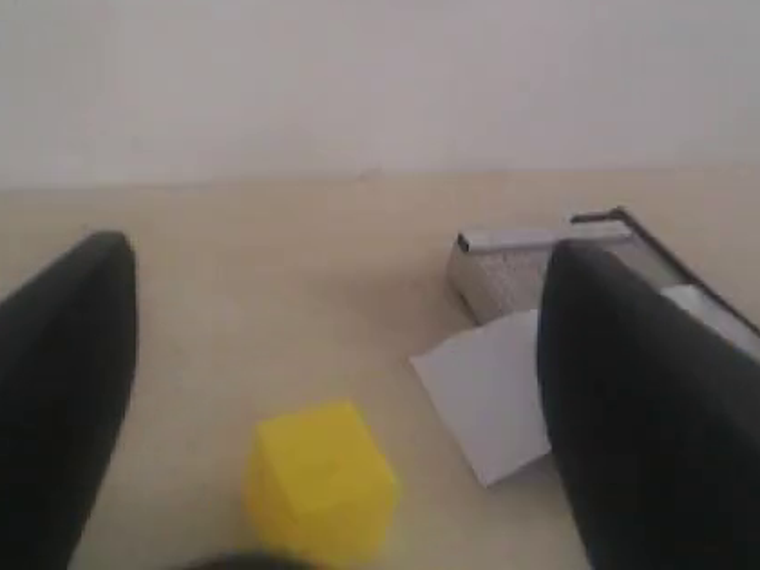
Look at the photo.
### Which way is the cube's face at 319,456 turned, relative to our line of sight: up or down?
Up

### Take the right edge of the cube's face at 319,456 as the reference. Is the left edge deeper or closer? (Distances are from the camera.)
Closer

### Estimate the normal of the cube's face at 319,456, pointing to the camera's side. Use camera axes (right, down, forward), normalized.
[0.20, -0.75, -0.63]

